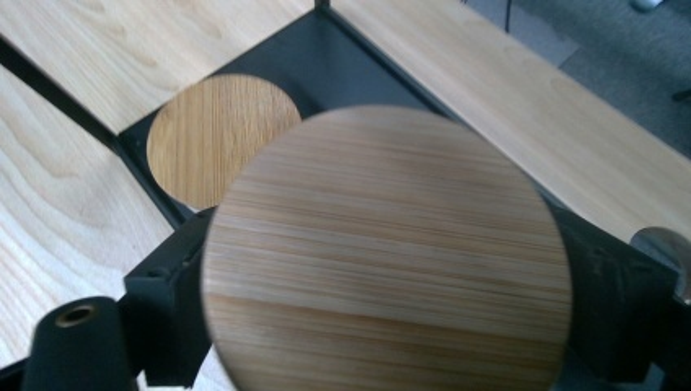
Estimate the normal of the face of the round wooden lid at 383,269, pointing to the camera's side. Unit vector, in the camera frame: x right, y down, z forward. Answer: x=0.06, y=-0.31, z=-0.95
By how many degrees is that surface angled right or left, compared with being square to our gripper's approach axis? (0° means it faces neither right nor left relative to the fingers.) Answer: 4 degrees right
